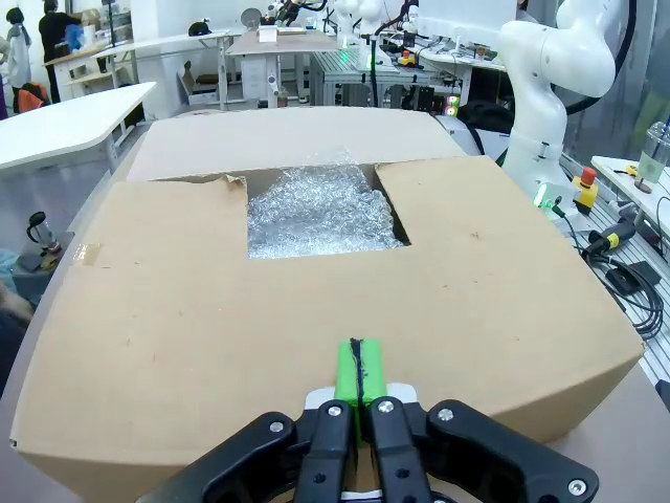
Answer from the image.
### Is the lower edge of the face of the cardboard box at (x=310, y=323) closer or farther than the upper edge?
closer

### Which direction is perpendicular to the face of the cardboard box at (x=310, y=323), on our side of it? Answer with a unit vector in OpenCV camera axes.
[0.03, -0.78, -0.62]

